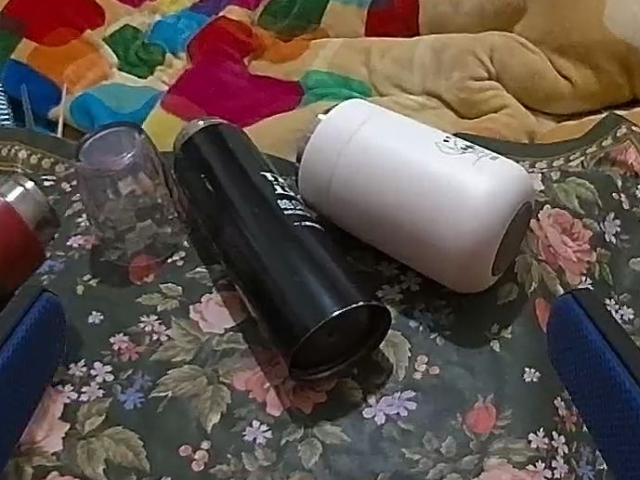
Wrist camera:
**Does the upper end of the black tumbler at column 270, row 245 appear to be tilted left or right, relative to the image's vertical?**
left

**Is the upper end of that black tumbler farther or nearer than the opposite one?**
farther

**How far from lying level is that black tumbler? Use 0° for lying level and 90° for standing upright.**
0 deg

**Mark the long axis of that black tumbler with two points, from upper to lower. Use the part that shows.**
column 190, row 122 and column 353, row 364

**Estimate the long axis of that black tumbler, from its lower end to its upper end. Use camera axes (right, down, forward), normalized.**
[-0.48, -0.62, 0.61]

